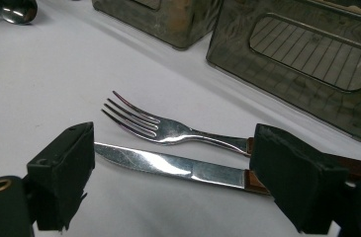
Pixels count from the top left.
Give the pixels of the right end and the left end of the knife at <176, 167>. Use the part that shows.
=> <269, 184> and <93, 151>
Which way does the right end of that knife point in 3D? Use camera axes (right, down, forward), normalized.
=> x=0.99, y=0.16, z=0.01
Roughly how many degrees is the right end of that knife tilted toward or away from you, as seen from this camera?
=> 2° away from me
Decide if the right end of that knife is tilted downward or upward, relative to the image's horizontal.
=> downward
